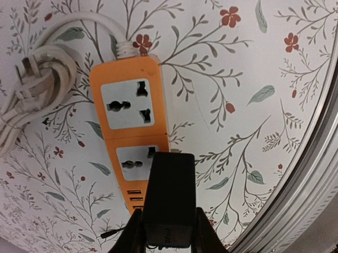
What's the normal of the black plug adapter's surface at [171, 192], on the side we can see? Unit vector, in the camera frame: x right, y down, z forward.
(0.01, -0.80, -0.60)

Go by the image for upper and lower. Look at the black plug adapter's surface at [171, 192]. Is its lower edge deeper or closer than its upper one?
closer

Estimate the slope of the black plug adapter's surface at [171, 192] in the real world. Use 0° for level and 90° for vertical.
78 degrees

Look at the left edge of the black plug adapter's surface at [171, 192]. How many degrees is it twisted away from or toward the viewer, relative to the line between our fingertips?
0 degrees

